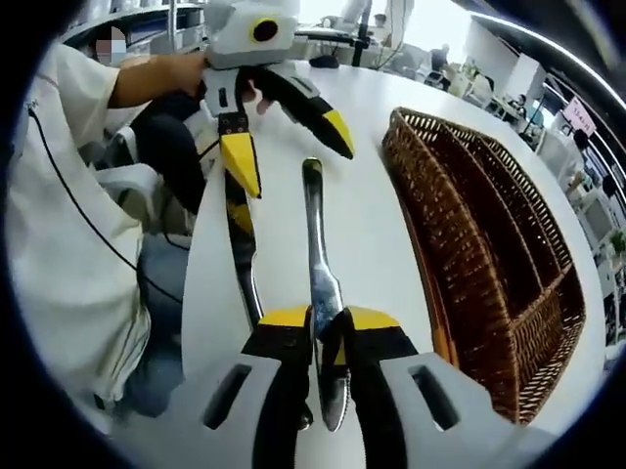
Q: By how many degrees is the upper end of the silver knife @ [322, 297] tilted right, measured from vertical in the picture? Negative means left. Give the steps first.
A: Ends: upper [311, 158]; lower [336, 431]
Result: -5
